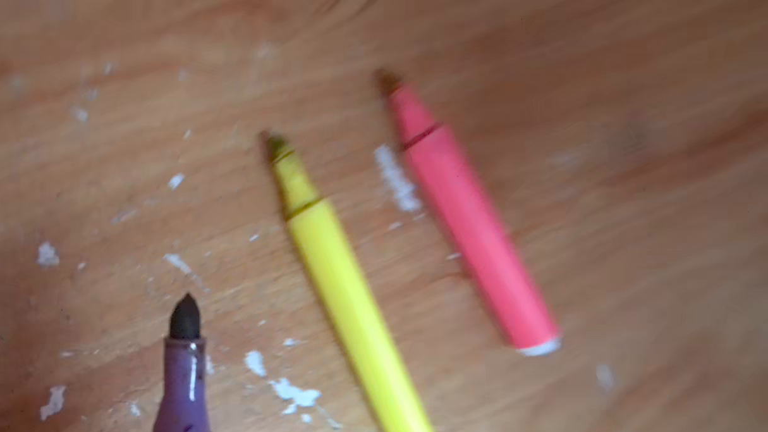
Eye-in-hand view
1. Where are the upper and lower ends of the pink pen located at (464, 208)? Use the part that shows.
(385, 66) and (545, 354)
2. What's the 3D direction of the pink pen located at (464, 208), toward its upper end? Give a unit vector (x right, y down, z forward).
[-0.53, -0.83, -0.17]
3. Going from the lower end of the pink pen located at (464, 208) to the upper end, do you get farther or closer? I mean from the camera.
Closer.
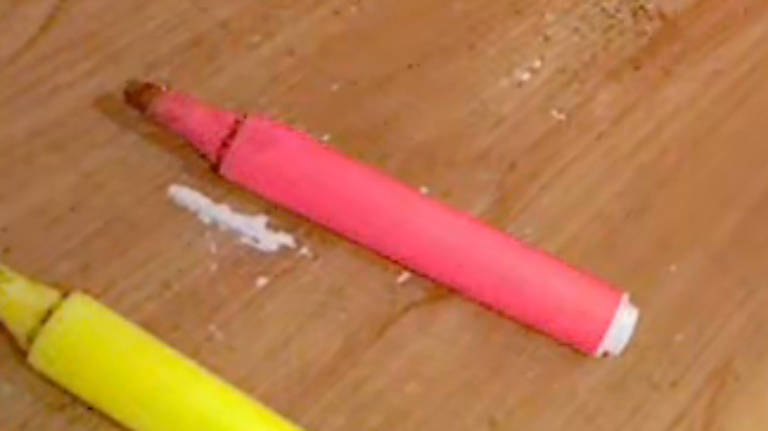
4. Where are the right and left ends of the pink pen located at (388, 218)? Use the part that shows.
(630, 337) and (130, 91)
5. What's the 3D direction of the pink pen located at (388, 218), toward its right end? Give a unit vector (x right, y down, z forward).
[0.89, 0.45, -0.04]
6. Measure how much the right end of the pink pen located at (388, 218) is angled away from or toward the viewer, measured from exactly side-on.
2° toward the viewer.
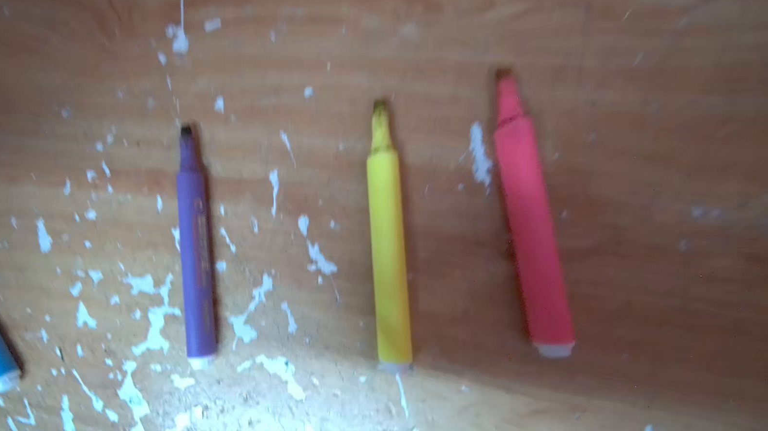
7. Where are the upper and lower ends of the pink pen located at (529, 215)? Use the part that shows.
(502, 73) and (555, 357)
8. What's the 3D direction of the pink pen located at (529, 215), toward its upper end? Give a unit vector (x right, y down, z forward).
[-0.19, -0.97, 0.15]
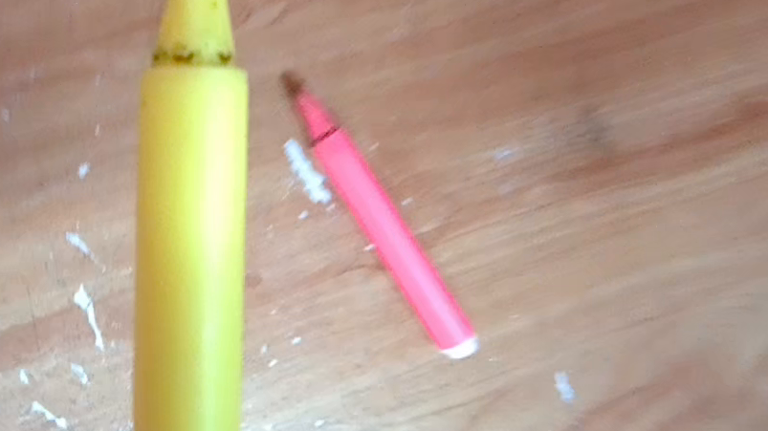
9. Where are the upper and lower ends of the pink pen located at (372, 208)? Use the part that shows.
(285, 74) and (467, 356)
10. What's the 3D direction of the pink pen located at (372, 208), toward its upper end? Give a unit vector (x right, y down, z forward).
[-0.54, -0.83, -0.17]
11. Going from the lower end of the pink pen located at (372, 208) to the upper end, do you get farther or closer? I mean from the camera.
Closer.
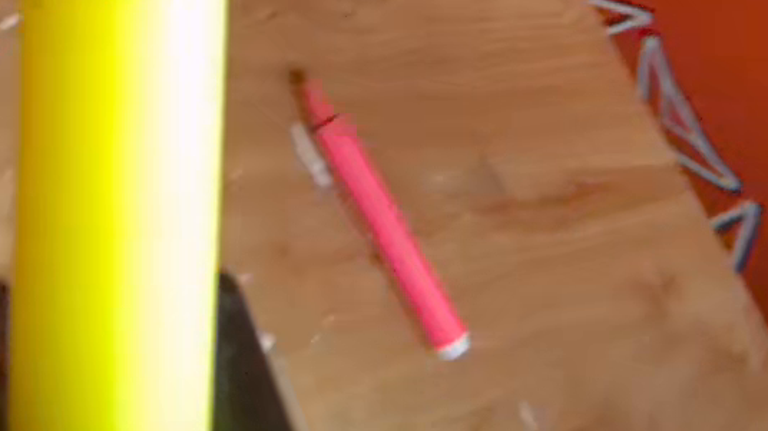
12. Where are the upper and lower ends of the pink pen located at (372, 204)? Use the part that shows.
(296, 71) and (459, 355)
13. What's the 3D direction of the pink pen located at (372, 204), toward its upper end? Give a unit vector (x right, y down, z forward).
[-0.51, -0.85, -0.14]
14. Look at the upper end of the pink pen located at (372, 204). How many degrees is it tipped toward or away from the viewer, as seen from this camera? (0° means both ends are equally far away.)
8° toward the viewer.
